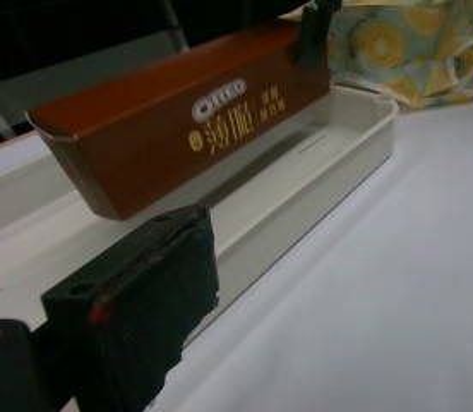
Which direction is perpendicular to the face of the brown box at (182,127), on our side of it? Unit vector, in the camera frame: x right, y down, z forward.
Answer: (0.64, 0.32, -0.70)
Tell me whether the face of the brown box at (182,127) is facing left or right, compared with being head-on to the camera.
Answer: right
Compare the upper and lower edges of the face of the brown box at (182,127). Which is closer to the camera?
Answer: upper
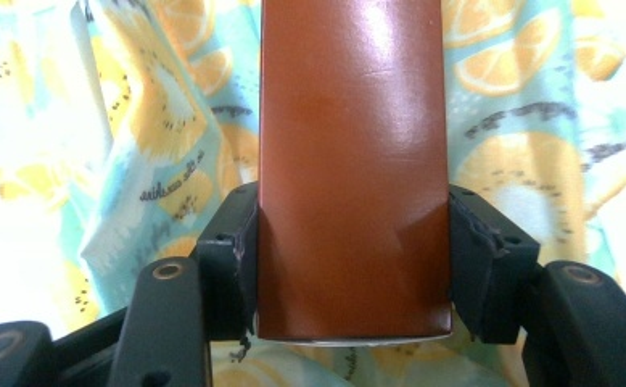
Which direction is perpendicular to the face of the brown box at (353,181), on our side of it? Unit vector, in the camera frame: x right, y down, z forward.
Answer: (0.00, -0.11, -0.99)
